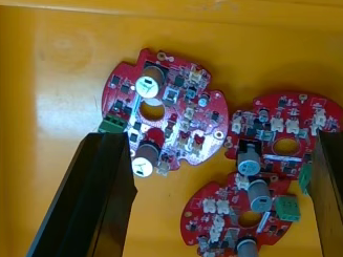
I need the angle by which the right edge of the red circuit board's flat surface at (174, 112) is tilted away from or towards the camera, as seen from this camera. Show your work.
Normal (right, down, forward): x=-0.24, y=0.62, z=-0.75
Result: 17 degrees towards the camera
